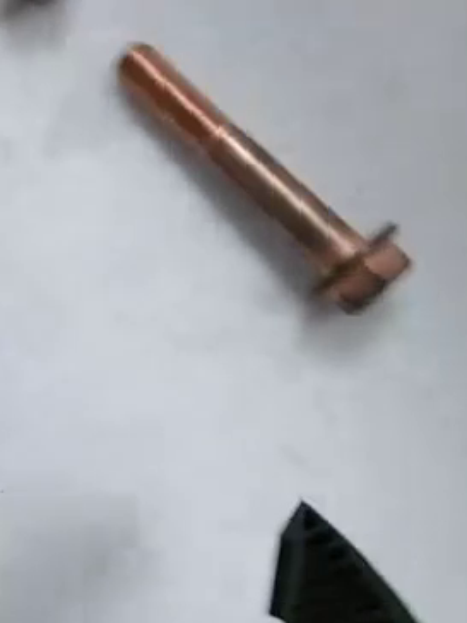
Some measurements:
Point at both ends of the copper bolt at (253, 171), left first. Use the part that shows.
(125, 51) and (383, 292)

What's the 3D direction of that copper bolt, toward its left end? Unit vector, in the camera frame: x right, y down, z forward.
x=-0.71, y=-0.71, z=0.03

